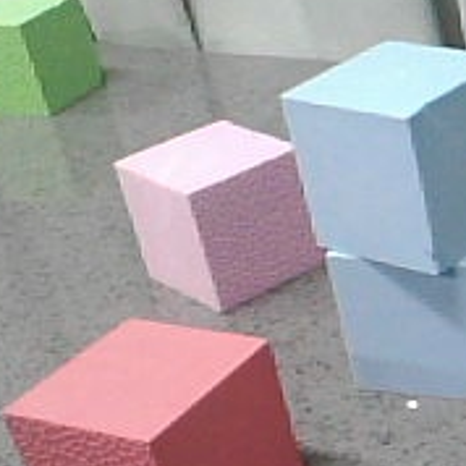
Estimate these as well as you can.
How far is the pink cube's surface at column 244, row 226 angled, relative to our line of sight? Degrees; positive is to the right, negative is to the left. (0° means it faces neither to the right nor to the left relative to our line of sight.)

34

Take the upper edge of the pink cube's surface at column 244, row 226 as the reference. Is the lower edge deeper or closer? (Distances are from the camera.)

deeper

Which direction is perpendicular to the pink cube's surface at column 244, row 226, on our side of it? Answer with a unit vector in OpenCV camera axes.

[0.54, 0.24, -0.80]

